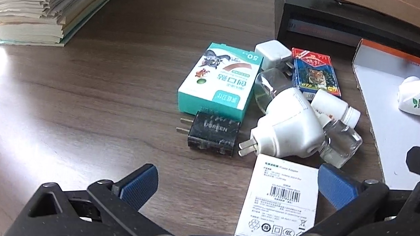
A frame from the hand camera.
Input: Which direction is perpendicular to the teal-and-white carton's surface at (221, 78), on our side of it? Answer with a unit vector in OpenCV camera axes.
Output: x=0.03, y=-0.64, z=-0.77
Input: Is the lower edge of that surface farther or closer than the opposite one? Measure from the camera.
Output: Closer
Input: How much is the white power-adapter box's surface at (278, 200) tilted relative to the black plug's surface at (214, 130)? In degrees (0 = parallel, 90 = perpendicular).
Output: 2°
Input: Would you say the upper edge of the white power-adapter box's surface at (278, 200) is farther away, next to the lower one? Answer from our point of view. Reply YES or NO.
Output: YES
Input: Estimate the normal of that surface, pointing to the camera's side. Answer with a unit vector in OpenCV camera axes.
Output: x=0.02, y=-0.65, z=-0.76
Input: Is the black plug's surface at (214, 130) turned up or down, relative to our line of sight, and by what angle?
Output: Up by 37°
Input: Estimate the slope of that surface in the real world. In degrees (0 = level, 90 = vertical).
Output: 1°
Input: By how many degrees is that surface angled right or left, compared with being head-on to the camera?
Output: Right by 4°
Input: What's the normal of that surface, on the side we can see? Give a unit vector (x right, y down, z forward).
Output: x=0.05, y=-0.64, z=-0.77
